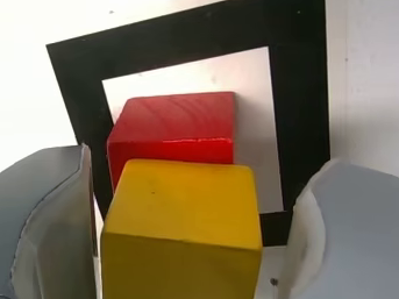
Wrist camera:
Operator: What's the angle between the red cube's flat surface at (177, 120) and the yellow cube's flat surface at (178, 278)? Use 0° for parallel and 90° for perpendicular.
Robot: 86°
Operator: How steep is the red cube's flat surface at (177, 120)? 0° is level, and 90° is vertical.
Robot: 89°
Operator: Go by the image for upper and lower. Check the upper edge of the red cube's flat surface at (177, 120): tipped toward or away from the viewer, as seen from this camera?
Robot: away
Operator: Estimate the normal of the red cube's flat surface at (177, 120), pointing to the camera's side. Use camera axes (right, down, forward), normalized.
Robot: [-0.06, -0.88, -0.47]
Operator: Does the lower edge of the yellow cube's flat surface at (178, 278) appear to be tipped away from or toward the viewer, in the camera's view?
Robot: away
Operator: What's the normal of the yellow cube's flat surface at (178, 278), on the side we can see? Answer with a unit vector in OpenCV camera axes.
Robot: [-0.04, 0.41, -0.91]
